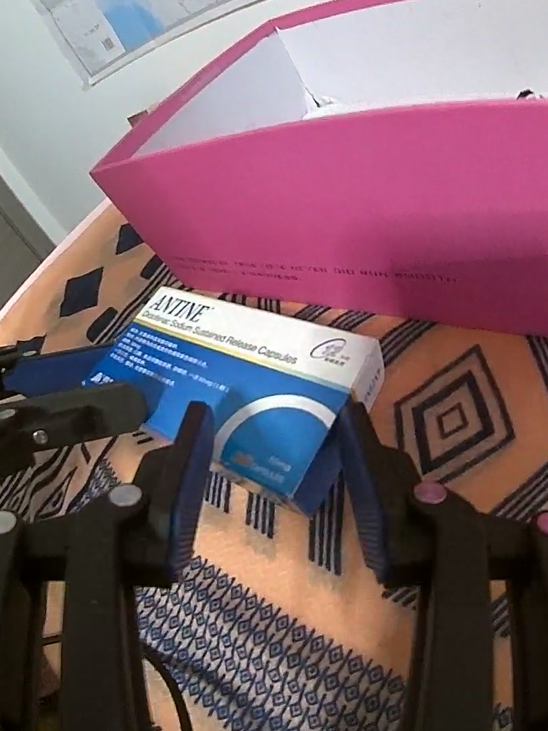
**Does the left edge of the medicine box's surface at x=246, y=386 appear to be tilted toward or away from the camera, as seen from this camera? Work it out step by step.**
Normal (right, down, forward): x=-0.33, y=-0.53, z=-0.78
Result: Away

